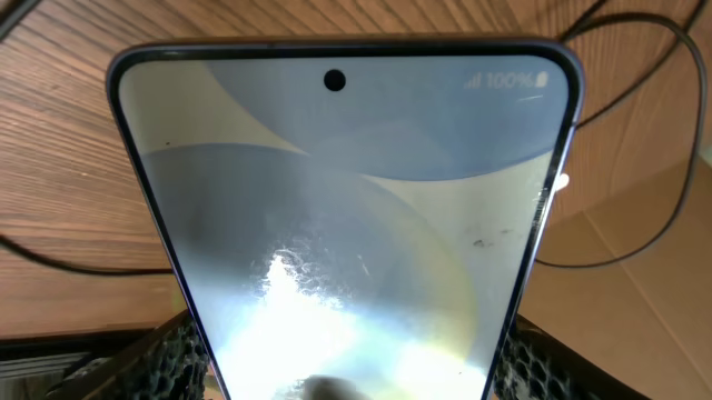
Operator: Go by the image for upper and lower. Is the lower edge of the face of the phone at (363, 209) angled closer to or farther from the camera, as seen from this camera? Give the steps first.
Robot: Normal (right, down, forward): x=-0.04, y=0.50, z=-0.86
Result: Farther from the camera
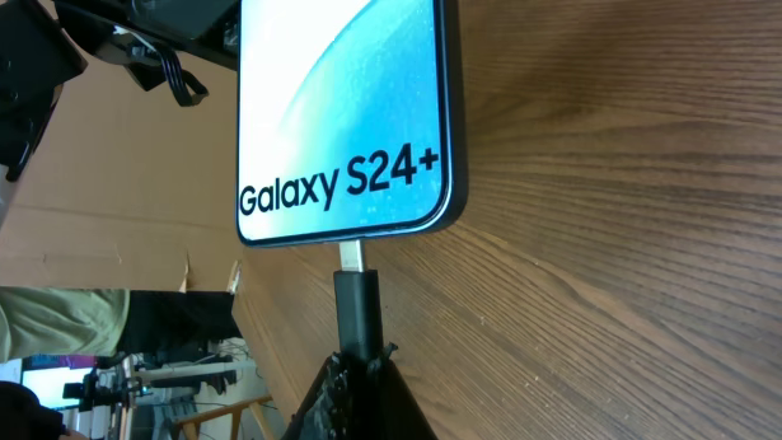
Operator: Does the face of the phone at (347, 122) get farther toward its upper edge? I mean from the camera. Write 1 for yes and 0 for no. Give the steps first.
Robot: Normal (right, down, forward): x=-0.60, y=-0.09, z=-0.80
Result: 1
